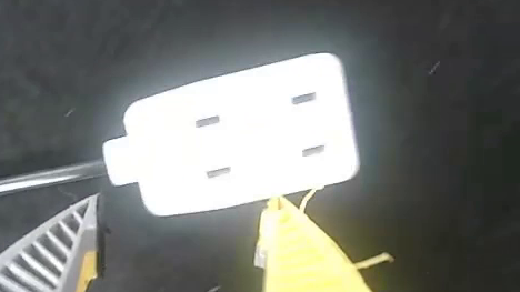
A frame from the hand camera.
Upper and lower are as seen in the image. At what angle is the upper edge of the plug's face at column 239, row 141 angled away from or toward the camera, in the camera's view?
Toward the camera by 8°

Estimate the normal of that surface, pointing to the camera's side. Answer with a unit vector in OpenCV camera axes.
x=0.13, y=0.14, z=-0.98

